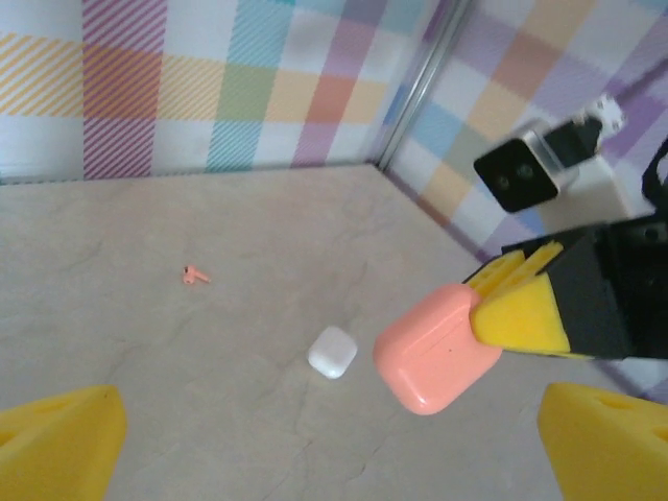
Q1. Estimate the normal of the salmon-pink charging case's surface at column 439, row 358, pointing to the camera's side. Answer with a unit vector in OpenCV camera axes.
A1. (0.21, -0.05, -0.98)

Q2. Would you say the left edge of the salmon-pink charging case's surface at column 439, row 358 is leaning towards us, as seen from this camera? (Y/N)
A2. Y

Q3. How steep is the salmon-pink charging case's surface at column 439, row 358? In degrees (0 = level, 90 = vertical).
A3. 47 degrees

